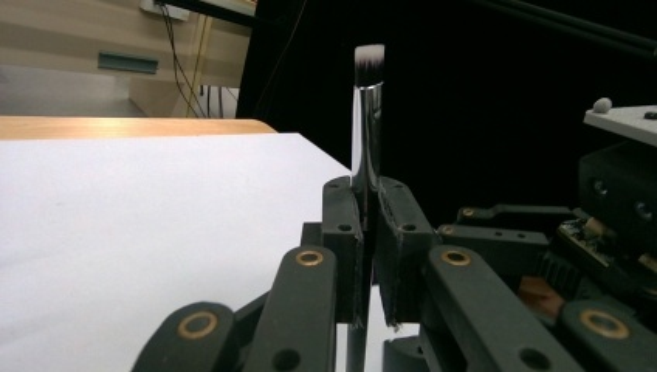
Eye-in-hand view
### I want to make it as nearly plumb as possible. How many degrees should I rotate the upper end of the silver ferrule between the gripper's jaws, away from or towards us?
Turn it towards us by 4 degrees

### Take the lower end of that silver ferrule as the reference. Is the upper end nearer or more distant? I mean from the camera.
Nearer

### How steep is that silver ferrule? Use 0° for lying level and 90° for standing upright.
67 degrees

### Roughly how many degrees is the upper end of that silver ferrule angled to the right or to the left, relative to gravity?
Left by 23 degrees

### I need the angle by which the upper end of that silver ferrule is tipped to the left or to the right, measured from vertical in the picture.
Right by 1 degree

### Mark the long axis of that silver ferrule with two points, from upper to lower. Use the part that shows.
<368, 83> and <365, 230>

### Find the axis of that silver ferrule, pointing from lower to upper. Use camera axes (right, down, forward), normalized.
[-0.02, -0.95, -0.31]

